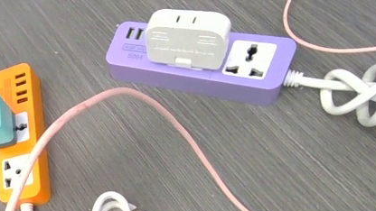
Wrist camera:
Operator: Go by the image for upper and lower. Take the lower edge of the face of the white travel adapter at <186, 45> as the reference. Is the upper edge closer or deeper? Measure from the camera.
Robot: Closer
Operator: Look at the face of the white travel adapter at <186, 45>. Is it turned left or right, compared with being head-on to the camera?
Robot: Left
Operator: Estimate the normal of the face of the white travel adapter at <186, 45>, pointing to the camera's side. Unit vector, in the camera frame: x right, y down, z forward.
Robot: [-0.25, 0.84, -0.48]
